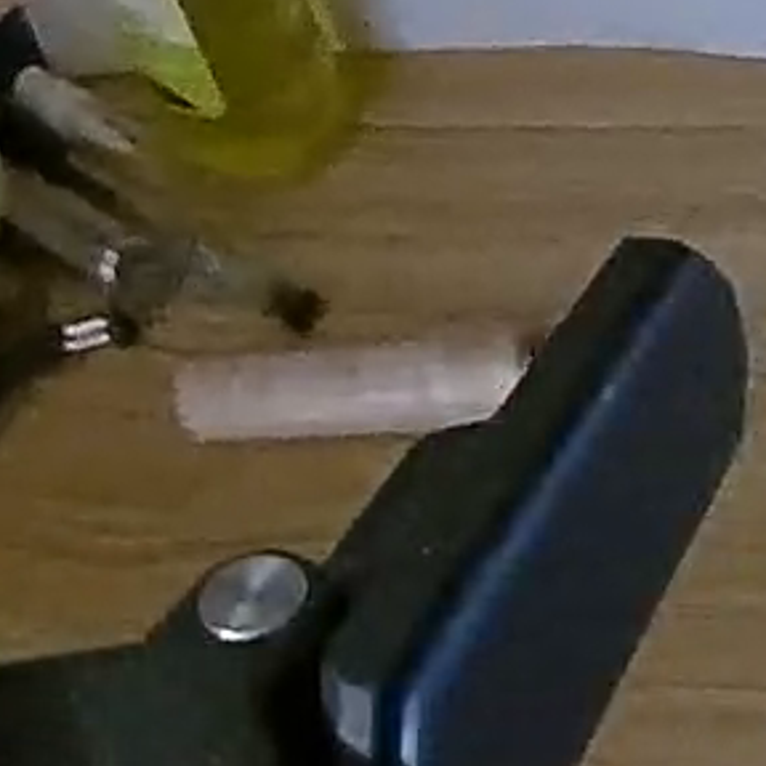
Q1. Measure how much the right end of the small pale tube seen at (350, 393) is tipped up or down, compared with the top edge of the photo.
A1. 5 degrees up

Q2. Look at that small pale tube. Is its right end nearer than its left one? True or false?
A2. True

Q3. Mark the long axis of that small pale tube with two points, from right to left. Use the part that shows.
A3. (530, 376) and (172, 406)

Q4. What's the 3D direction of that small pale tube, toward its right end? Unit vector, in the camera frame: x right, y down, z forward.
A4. x=0.89, y=-0.11, z=-0.45

